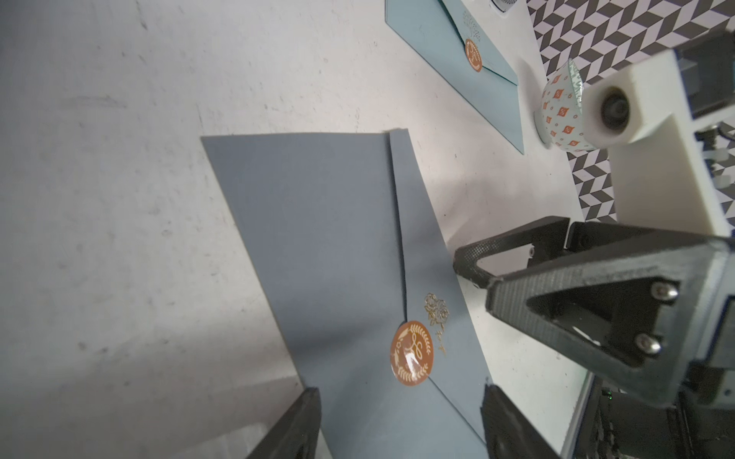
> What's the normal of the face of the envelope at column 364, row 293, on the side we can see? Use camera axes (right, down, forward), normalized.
[0.59, -0.23, -0.77]
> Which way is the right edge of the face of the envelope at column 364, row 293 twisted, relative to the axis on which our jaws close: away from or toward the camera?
Away
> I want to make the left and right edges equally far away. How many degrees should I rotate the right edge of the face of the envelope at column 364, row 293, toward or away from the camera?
Turn it 36 degrees toward the camera
